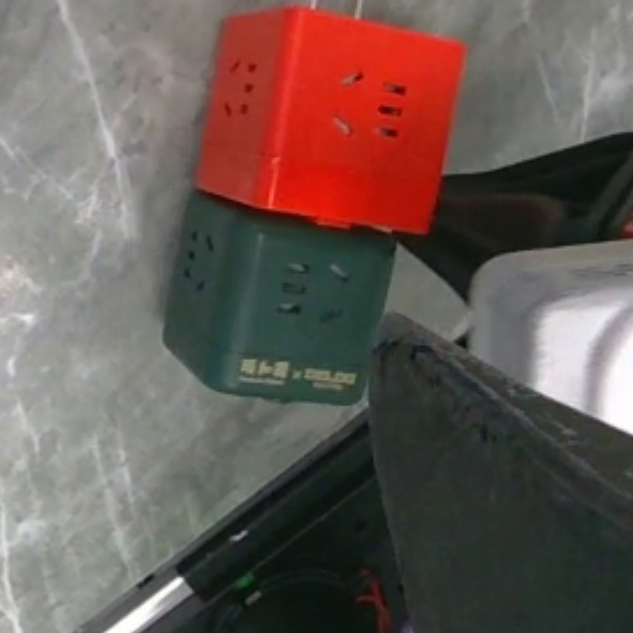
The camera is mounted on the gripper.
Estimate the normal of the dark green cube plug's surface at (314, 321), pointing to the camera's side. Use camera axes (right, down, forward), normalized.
(0.43, 0.32, -0.84)

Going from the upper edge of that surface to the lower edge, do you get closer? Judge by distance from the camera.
Nope

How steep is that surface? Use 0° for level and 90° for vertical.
3 deg

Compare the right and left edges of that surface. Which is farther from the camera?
The right edge

